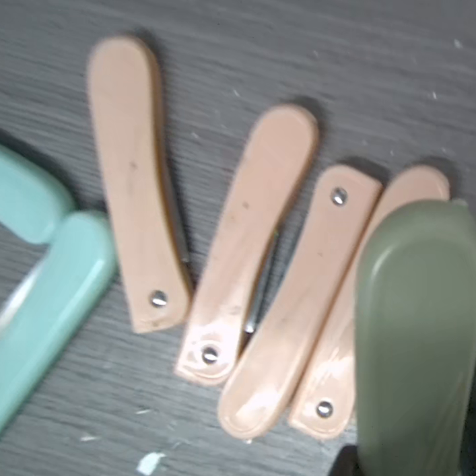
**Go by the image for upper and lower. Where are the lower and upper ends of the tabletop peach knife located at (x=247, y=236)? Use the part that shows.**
(x=195, y=383) and (x=294, y=104)

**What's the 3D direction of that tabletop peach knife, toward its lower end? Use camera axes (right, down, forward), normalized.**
x=-0.31, y=0.91, z=0.28

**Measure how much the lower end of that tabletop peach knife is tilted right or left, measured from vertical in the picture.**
Left by 20°

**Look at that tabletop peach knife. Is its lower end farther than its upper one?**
Yes

